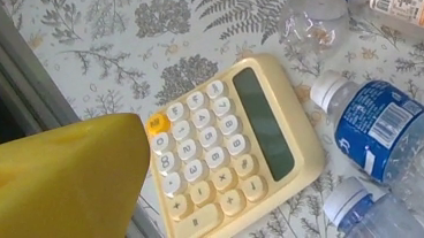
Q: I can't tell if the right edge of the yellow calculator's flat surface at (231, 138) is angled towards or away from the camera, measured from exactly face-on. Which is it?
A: Towards
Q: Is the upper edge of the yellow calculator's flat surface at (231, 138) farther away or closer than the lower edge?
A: Farther away
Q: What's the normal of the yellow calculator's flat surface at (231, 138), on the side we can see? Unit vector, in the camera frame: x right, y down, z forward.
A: x=-0.40, y=-0.35, z=-0.85
